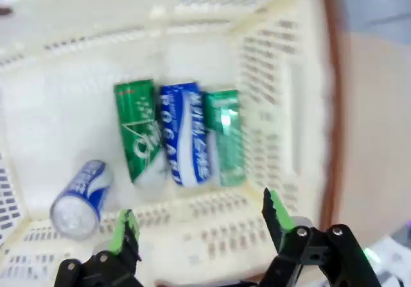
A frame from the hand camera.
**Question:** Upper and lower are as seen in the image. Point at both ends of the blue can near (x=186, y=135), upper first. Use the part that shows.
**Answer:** (x=178, y=83) and (x=194, y=186)

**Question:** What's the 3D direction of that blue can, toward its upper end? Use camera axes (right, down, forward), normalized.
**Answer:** [-0.14, -0.96, -0.26]

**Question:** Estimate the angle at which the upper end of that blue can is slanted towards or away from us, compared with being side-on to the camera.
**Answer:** Towards by 13°

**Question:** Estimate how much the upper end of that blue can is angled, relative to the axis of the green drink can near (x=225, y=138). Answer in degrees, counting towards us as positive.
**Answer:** -5

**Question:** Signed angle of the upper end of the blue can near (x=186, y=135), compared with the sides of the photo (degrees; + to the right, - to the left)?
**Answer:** -9

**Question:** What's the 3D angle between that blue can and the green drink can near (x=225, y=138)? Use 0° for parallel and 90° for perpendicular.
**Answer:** 5°

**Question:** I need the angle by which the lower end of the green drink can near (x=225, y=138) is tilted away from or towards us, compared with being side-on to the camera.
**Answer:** Away by 20°

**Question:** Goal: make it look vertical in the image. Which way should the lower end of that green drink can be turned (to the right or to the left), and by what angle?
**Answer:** Turn it left by 6°

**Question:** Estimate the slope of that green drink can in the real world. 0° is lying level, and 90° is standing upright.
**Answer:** 6°

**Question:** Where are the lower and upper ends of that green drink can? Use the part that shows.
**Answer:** (x=230, y=186) and (x=220, y=90)

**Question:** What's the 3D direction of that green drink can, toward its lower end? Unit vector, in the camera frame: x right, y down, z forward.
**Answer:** [0.13, 0.93, 0.34]

